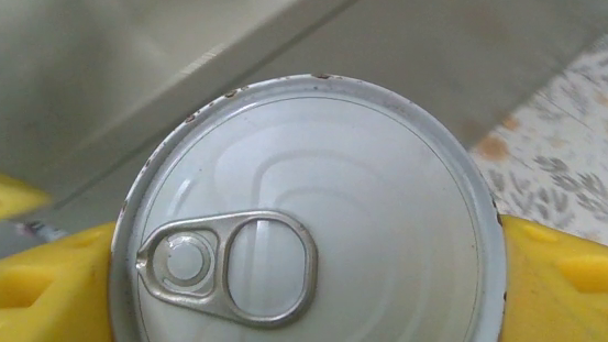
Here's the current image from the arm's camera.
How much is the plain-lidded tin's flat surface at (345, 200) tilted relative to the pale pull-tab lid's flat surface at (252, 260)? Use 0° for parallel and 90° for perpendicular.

6 degrees

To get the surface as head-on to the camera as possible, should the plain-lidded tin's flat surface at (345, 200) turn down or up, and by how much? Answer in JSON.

{"turn": "up", "degrees": 5}

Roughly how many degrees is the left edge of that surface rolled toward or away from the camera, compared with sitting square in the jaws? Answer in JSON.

{"direction": "away", "degrees": 2}

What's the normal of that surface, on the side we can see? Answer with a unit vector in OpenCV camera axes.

x=-0.04, y=0.03, z=-1.00

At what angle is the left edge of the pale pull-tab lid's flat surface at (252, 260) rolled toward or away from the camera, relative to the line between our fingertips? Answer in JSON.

{"direction": "toward", "degrees": 3}

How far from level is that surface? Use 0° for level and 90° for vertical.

25 degrees

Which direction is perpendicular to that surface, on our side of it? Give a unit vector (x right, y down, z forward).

x=0.05, y=-0.02, z=-1.00

